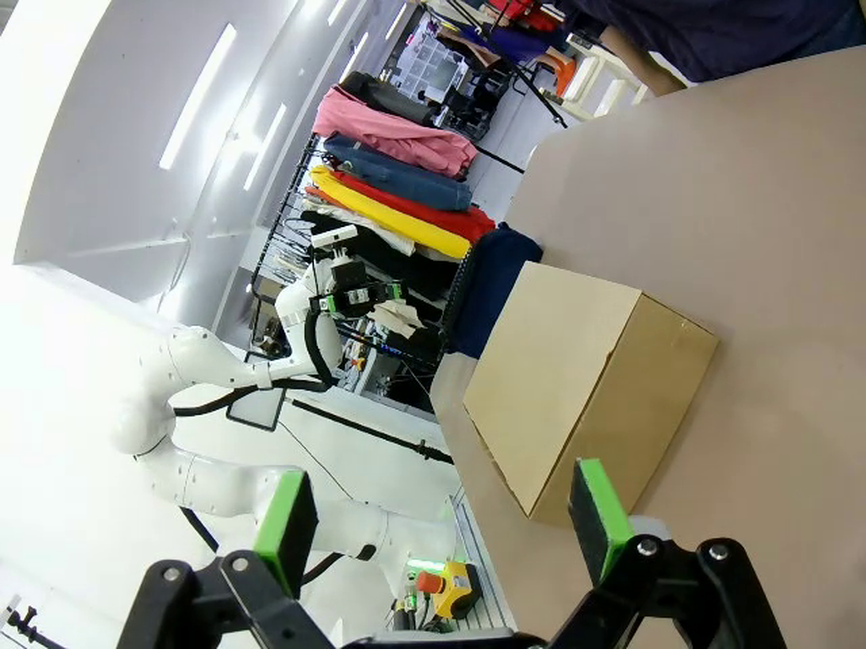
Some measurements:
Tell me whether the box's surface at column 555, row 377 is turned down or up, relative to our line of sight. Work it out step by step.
Normal (right, down, forward): [-0.90, -0.38, -0.22]
Result: Up
